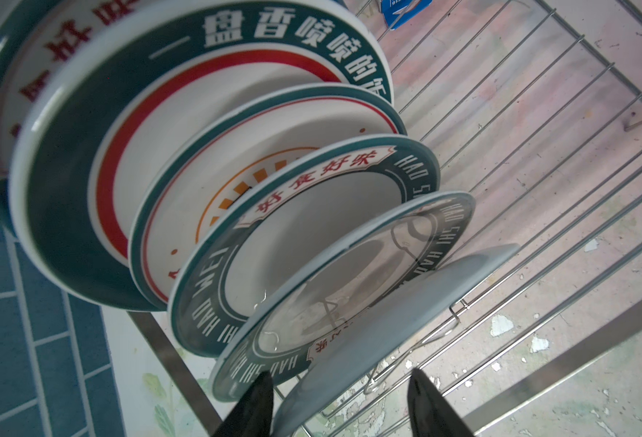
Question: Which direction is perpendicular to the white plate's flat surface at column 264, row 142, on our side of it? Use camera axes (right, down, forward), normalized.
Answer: [0.38, 0.72, -0.58]

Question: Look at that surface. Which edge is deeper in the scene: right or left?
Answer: Right.

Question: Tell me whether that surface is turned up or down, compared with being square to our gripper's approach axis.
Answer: Down.

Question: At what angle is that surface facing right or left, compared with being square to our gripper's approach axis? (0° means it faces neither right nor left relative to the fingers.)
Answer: Right by 28°.

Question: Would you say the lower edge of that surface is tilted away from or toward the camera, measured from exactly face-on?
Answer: Away.

